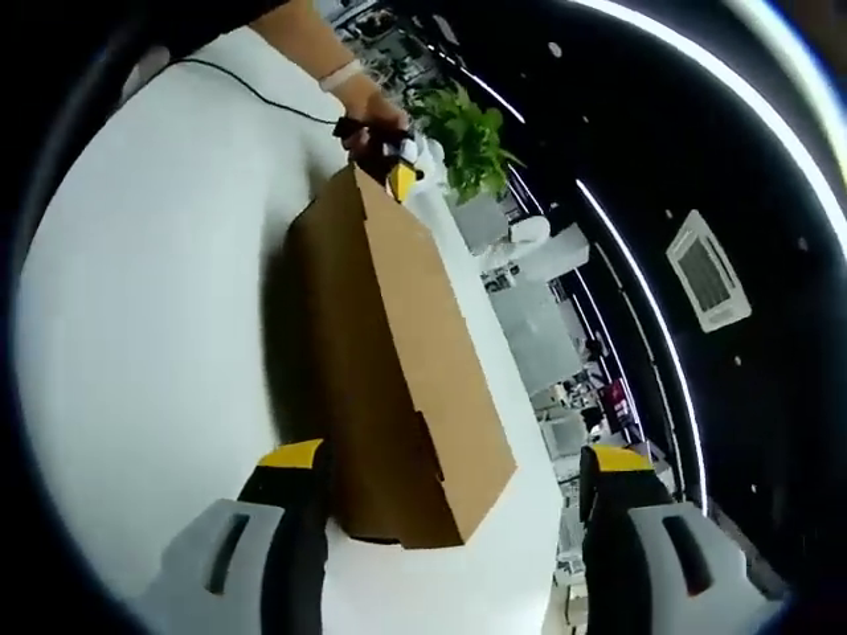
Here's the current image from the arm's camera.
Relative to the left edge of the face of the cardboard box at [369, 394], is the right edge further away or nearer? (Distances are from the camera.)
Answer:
nearer
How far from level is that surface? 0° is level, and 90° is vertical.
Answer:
87 degrees
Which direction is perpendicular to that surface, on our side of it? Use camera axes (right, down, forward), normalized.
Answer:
(-0.51, -0.24, -0.83)
